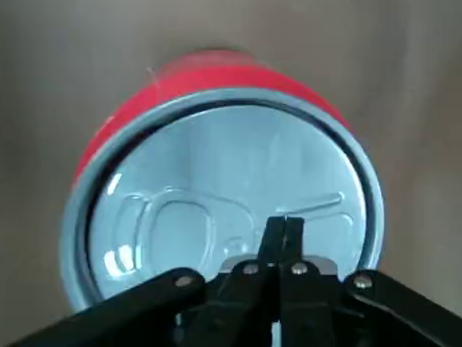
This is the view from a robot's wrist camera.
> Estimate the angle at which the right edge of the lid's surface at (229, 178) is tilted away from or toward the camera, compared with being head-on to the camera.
3° toward the camera
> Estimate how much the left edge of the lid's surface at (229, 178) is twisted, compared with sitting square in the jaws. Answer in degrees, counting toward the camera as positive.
9
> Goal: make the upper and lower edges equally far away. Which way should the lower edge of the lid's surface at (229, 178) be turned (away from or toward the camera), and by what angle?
Turn it 22° toward the camera
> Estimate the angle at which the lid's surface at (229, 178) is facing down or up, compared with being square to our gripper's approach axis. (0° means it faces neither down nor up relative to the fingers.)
5° down
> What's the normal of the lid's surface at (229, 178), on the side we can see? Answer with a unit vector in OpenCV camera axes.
x=-0.04, y=0.36, z=-0.93
